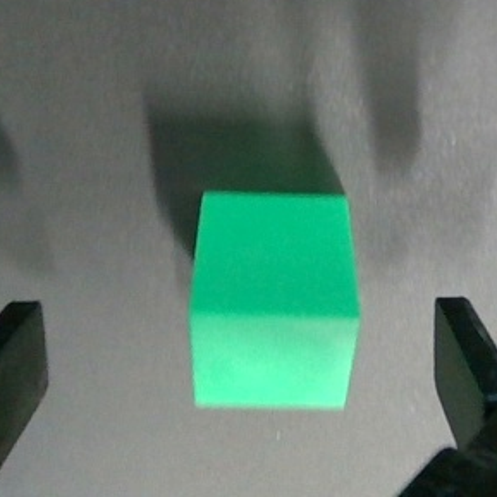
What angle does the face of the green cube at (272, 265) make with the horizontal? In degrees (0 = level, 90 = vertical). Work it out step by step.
Normal (right, down, forward): x=0.01, y=-0.60, z=-0.80
Up: x=-0.03, y=0.75, z=-0.66
Result: 86 deg
